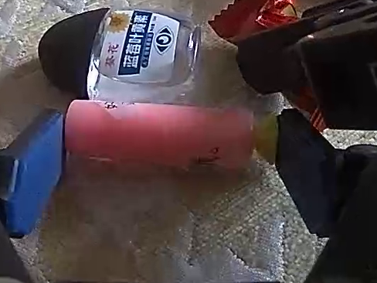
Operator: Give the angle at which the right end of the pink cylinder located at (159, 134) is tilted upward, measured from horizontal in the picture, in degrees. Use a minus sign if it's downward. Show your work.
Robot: Ends: right (254, 142); left (64, 124)
Result: -5
